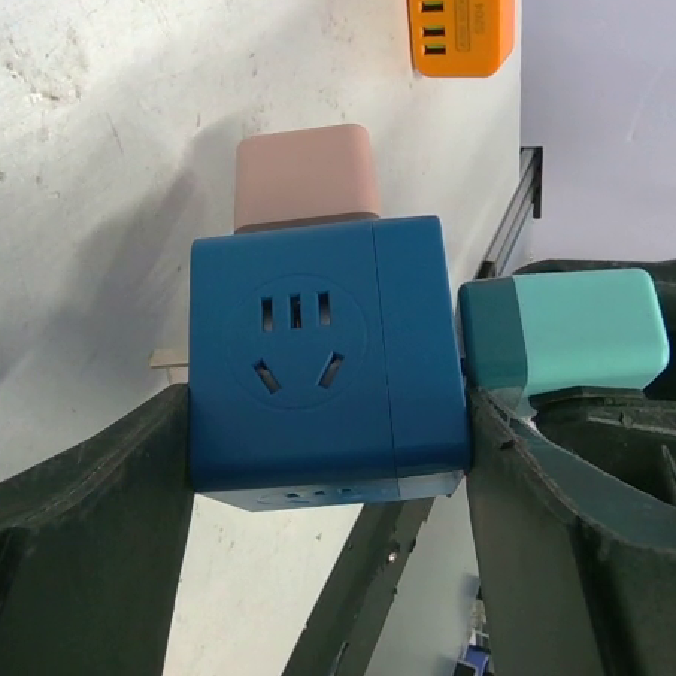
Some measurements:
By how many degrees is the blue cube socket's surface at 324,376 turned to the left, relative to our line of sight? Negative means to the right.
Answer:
6
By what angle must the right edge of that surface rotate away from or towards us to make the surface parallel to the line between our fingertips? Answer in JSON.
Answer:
{"turn": "away", "degrees": 3}
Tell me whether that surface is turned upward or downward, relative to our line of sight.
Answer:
up
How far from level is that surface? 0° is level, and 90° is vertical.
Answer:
75°
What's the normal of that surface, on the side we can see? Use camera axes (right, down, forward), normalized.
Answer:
[-0.09, -0.34, -0.93]
